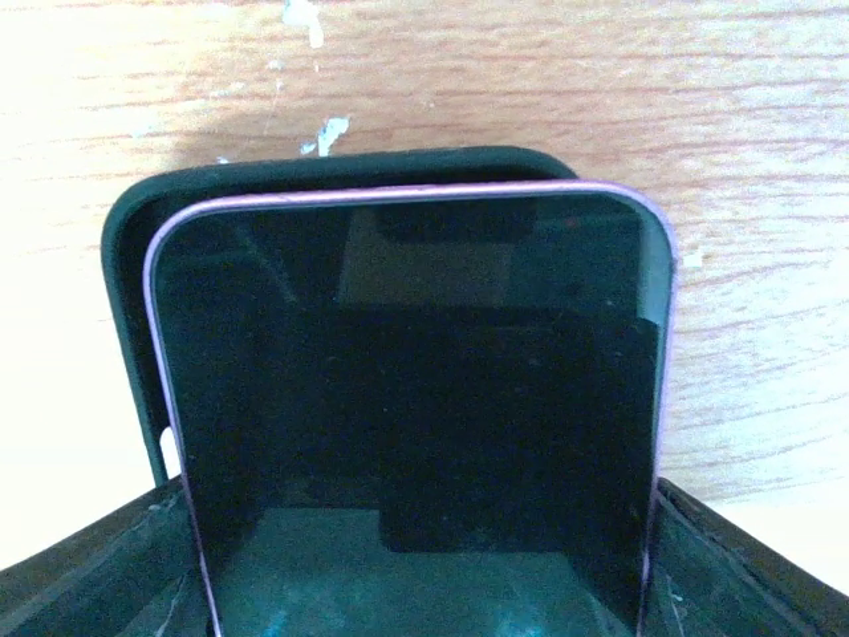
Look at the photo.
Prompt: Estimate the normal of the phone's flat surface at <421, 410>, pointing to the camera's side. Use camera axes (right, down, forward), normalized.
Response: [0.01, 0.25, -0.97]

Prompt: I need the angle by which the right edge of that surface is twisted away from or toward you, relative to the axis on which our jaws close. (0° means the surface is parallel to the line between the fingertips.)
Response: away by 1°

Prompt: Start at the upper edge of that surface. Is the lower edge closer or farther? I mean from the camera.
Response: farther

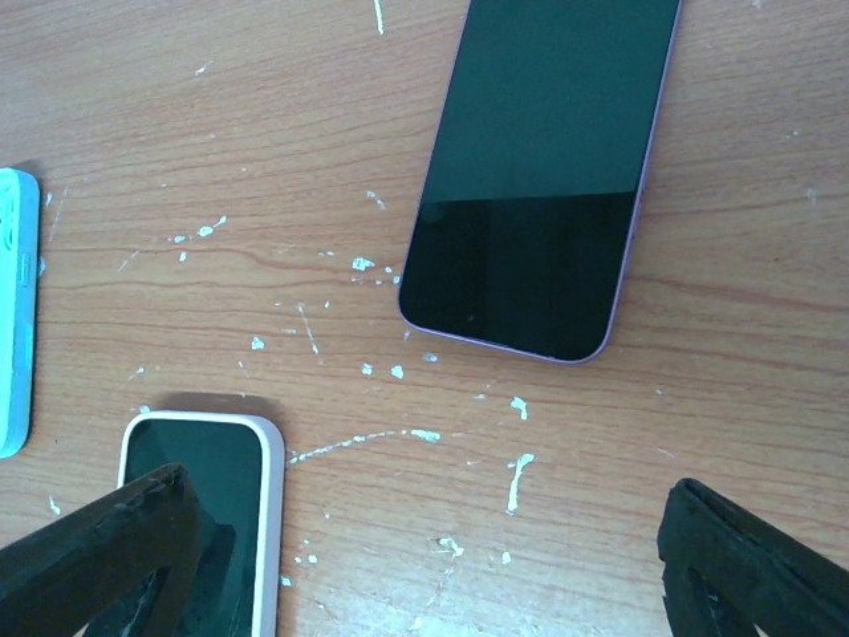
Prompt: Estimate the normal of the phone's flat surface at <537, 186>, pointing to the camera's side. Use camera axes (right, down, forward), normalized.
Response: [-0.36, -0.14, -0.92]

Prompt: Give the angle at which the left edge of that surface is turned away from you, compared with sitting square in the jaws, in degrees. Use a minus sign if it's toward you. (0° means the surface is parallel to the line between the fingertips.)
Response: 20

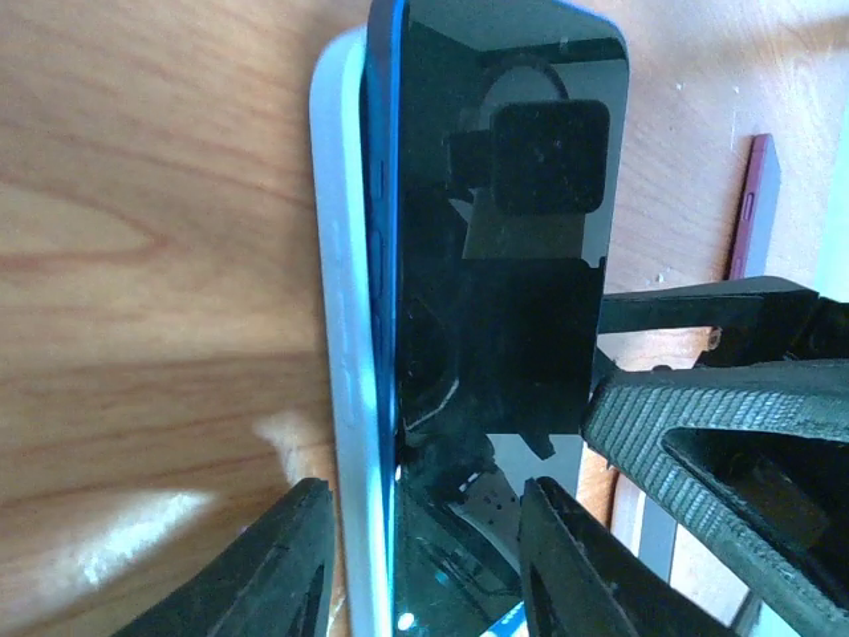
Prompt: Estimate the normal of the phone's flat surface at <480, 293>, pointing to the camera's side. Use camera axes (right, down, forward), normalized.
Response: [0.50, 0.23, -0.84]

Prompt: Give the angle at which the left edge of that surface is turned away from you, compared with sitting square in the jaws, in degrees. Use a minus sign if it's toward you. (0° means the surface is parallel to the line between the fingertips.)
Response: -30

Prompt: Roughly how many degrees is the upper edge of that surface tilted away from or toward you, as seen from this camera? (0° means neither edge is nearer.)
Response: toward by 14°

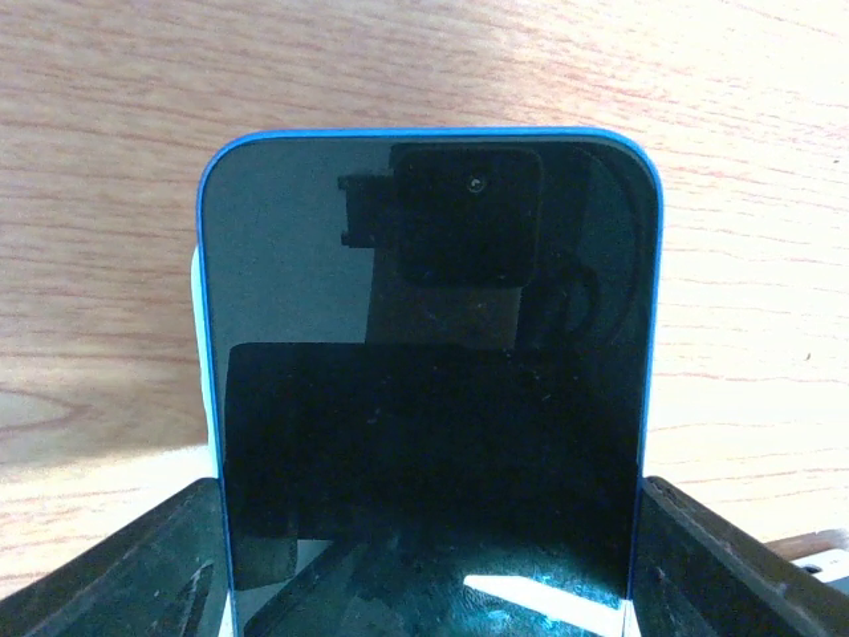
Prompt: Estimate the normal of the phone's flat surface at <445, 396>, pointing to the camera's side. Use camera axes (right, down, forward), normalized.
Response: [0.01, 0.10, -0.99]

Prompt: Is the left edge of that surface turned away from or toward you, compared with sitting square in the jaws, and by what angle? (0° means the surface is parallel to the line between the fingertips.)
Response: toward by 1°

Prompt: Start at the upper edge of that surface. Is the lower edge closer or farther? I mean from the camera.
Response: farther

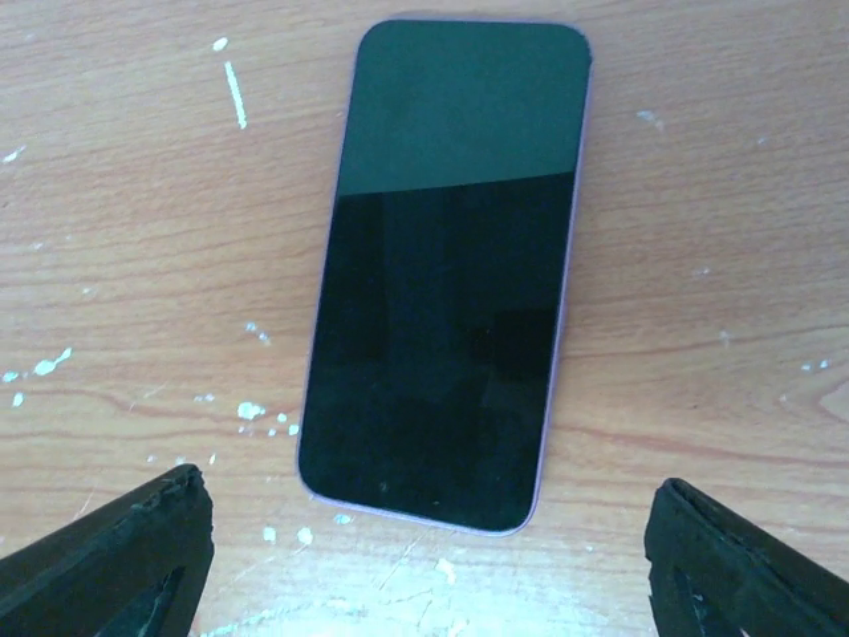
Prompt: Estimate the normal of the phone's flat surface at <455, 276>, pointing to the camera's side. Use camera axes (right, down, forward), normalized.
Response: [-0.19, -0.05, -0.98]

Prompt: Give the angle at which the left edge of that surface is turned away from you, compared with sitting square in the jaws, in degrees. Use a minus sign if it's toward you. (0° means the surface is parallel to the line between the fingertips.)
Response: 10

